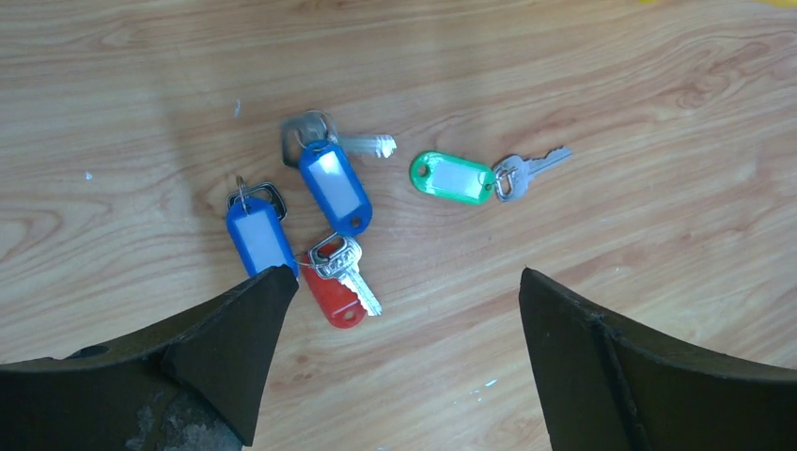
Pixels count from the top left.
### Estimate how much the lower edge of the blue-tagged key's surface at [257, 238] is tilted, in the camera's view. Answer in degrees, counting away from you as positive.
15

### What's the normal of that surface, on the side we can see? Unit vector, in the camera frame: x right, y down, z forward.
x=0.30, y=0.23, z=-0.92

